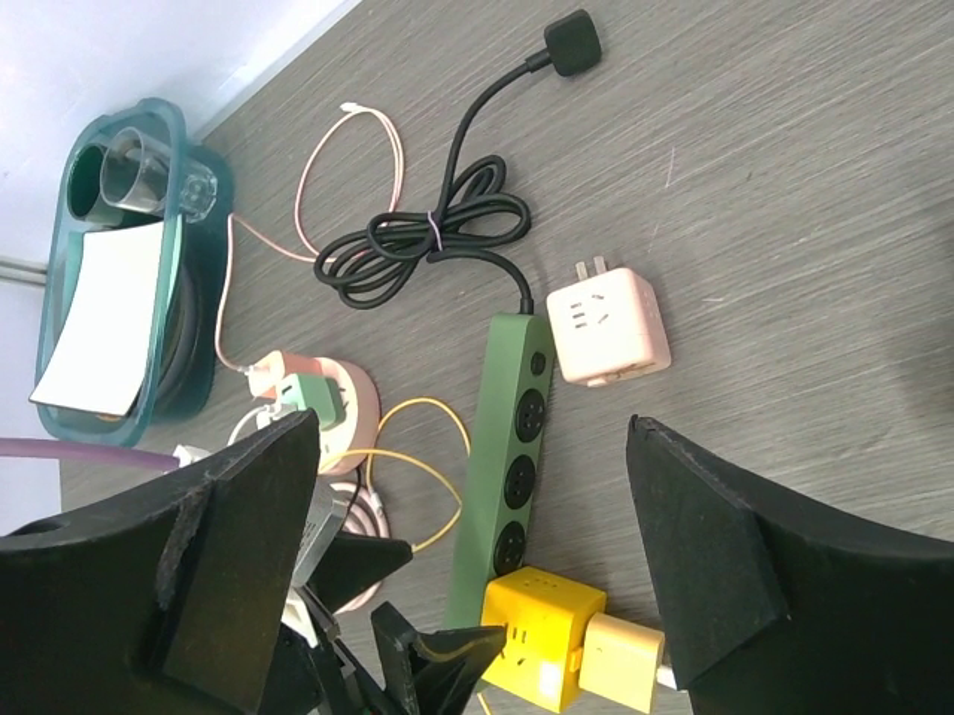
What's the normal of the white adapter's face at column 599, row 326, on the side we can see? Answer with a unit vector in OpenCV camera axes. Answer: x=-0.53, y=-0.09, z=-0.85
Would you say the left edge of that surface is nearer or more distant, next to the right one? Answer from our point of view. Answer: More distant
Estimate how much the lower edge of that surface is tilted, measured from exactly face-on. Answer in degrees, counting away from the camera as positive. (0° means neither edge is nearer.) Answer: -8
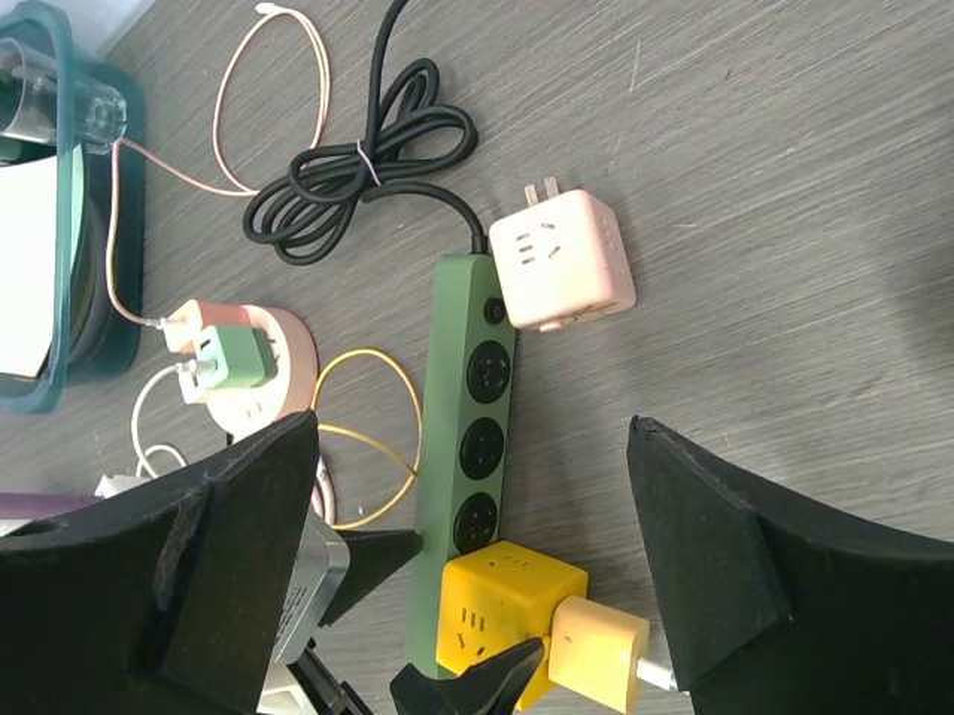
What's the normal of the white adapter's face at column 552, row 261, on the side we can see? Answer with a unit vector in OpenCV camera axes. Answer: x=-0.51, y=0.01, z=-0.86
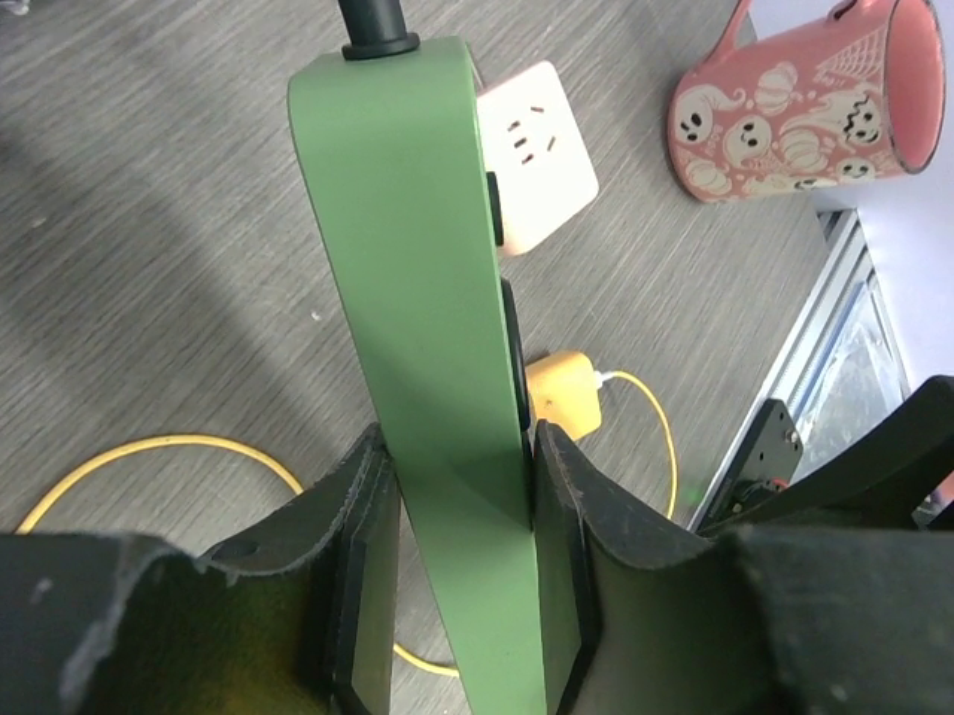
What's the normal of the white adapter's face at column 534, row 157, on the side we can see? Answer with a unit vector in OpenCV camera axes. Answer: x=0.58, y=0.09, z=-0.81
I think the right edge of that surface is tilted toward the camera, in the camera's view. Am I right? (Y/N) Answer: N
